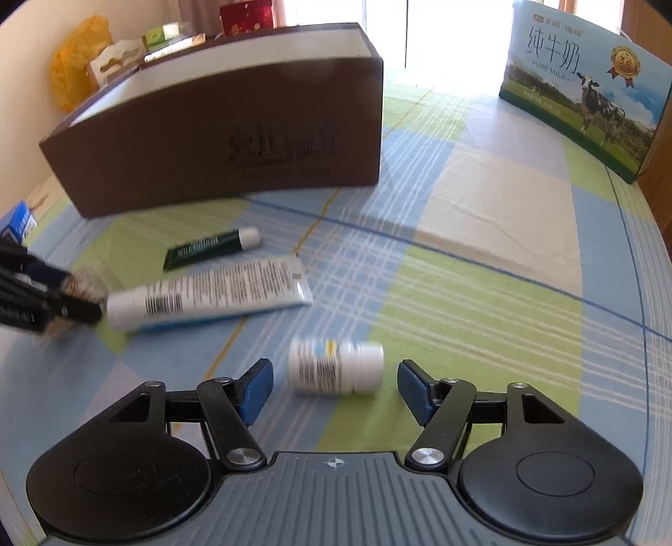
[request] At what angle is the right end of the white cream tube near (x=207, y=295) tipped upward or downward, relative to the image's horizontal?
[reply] Up by 10 degrees
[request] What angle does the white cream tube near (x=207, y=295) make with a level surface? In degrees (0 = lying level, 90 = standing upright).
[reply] 13 degrees
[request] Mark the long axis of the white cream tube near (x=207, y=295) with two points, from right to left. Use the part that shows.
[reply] (x=309, y=277) and (x=106, y=314)
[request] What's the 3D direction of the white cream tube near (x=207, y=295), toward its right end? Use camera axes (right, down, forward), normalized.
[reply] (0.93, -0.15, 0.35)
